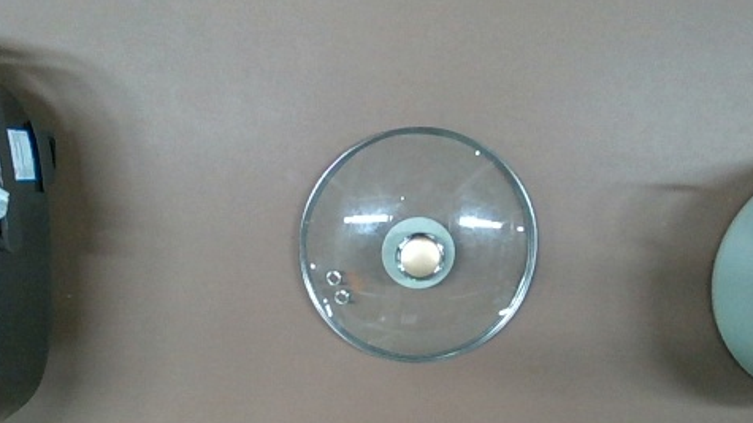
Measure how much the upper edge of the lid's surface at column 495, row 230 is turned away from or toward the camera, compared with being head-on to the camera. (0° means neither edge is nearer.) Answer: Toward the camera by 6°.
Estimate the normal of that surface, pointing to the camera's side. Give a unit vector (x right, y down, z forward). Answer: (0.01, 0.07, -1.00)
